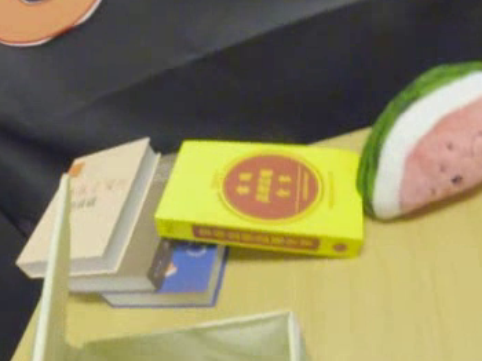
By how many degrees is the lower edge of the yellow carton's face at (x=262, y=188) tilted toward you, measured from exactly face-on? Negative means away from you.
42
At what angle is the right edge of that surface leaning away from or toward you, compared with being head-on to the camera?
0 deg
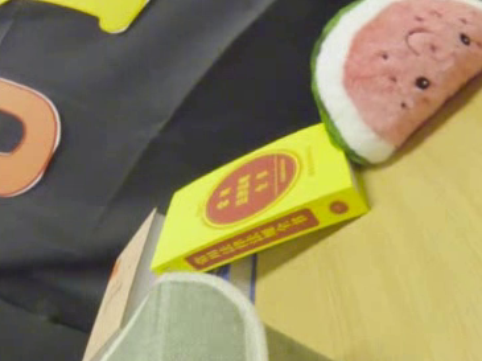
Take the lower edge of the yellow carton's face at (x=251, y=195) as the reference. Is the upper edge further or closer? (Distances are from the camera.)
Further
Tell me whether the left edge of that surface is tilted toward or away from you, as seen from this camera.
Away from me
